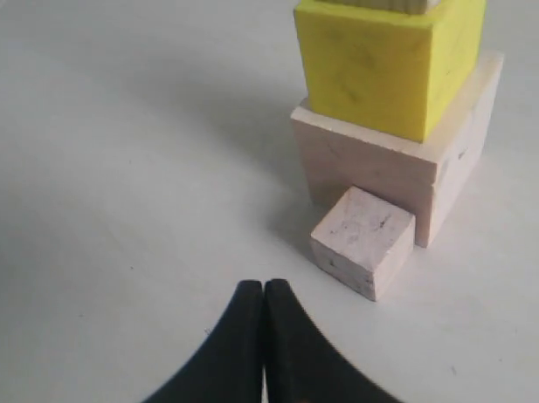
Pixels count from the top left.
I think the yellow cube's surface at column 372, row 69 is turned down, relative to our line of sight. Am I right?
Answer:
Yes
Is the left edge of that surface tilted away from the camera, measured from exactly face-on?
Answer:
Yes
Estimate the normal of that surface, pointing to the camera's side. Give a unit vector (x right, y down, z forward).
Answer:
(-0.59, 0.70, -0.40)
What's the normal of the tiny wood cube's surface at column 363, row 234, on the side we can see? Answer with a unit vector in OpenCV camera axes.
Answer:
(-0.23, -0.56, -0.80)
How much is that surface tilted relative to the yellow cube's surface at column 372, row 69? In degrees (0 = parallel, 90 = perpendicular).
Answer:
86°
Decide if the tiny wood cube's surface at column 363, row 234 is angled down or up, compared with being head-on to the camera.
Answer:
Up
